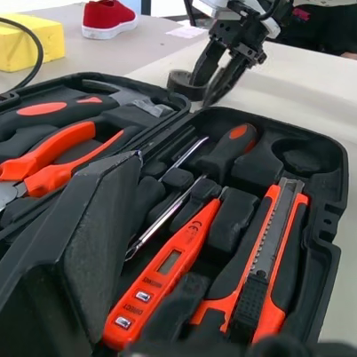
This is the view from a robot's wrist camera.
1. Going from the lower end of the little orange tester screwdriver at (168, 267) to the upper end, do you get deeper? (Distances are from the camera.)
yes
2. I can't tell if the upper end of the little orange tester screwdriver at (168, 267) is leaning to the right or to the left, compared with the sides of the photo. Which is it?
to the right
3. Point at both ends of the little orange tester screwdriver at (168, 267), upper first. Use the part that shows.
(219, 199) and (108, 346)
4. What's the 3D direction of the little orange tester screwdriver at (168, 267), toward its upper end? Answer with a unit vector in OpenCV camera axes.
(0.49, -0.48, 0.72)
